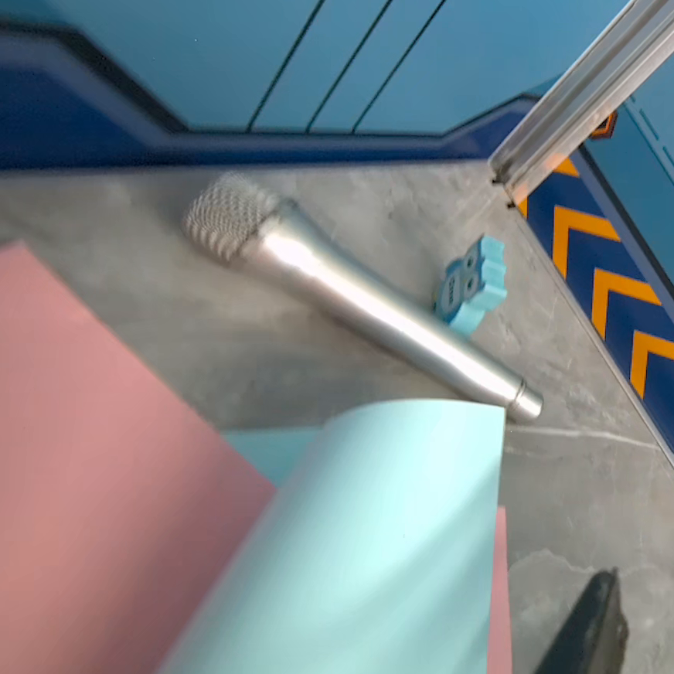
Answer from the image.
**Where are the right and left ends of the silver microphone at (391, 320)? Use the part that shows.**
(537, 416) and (201, 193)

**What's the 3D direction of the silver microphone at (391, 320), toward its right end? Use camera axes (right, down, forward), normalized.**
(0.81, 0.57, 0.14)

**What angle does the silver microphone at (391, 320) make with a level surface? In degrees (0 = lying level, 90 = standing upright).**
4 degrees

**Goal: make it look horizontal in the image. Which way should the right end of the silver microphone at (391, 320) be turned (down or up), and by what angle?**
Turn it up by 34 degrees

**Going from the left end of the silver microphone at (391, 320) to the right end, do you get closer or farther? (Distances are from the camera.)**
Farther

